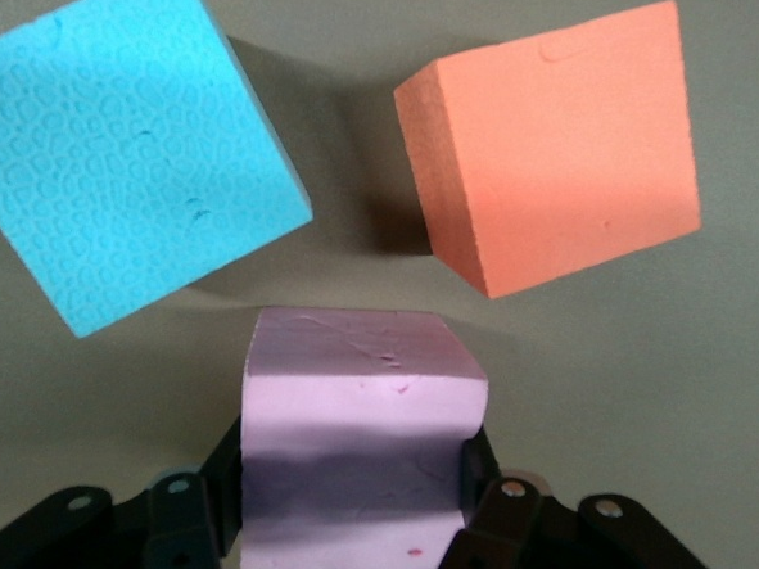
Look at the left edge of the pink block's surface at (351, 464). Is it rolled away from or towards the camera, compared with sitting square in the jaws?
Towards
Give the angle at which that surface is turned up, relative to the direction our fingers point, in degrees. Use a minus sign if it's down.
-7
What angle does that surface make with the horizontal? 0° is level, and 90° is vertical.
0°
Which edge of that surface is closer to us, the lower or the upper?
Upper
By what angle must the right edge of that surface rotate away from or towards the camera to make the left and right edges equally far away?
Turn it 7° towards the camera
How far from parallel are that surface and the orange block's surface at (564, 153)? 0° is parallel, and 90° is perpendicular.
0°
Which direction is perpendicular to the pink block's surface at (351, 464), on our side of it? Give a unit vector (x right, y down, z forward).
x=0.14, y=0.24, z=-0.96
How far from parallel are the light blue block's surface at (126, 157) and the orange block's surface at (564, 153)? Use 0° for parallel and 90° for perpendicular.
1°
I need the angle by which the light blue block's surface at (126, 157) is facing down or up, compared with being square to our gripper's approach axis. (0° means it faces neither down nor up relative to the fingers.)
6° down
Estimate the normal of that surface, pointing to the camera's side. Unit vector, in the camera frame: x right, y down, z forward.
x=0.15, y=0.23, z=-0.96
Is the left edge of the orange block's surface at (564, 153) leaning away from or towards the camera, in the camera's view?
Towards
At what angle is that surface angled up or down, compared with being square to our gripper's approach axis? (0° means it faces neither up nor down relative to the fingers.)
7° down
